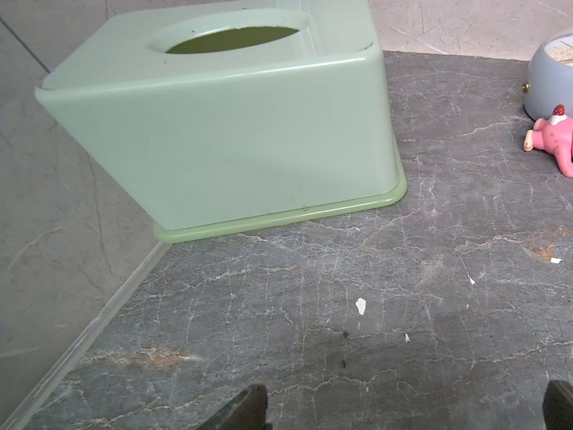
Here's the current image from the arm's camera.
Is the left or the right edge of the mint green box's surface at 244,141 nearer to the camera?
Right
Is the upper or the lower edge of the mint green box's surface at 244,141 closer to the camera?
Upper
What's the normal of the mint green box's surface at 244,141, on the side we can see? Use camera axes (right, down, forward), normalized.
[-0.08, 0.70, -0.71]
